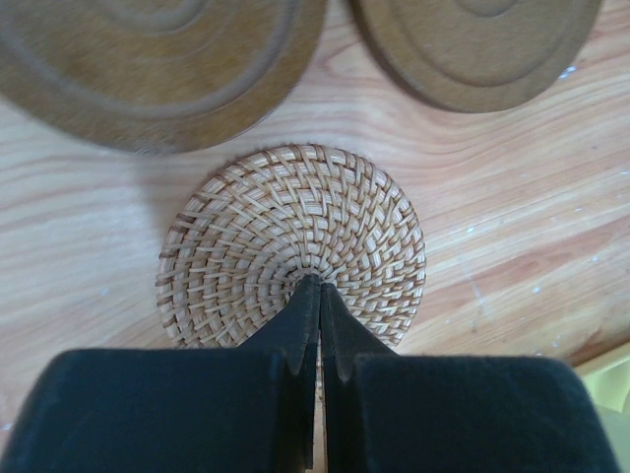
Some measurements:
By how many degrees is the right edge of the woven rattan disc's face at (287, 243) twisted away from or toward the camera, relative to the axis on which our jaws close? 15° away.
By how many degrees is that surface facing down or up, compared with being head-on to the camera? 14° down.
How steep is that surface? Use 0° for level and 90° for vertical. 3°.
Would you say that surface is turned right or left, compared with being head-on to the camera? Right.
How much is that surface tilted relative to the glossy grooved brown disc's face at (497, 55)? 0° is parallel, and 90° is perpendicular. 3°.
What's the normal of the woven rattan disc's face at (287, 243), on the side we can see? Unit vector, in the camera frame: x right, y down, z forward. (0.23, 0.23, -0.95)
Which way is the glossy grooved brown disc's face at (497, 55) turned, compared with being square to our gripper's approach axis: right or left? Right.
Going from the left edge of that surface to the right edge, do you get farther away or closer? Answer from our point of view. Farther away.
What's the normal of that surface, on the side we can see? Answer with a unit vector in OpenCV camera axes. (0.25, 0.18, -0.95)
